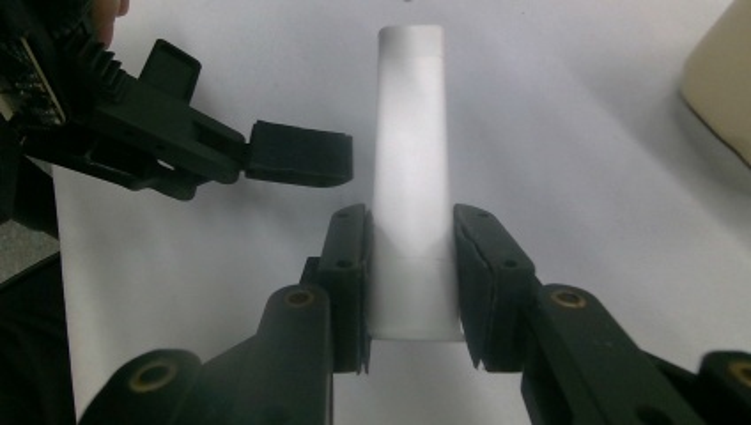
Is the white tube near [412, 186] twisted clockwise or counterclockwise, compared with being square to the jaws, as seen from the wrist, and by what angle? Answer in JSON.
{"direction": "clockwise", "degrees": 2}

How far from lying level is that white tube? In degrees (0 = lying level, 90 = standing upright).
4 degrees

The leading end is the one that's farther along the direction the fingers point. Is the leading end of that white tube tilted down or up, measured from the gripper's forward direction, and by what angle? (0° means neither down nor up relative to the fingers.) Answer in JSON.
{"direction": "up", "degrees": 56}

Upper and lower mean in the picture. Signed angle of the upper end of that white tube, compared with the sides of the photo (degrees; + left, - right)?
-1

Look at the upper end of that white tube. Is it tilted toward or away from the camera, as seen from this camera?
Away

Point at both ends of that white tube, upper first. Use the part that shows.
[413, 26] and [410, 338]

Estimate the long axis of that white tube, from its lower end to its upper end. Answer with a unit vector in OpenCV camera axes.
(0.04, -0.96, 0.27)

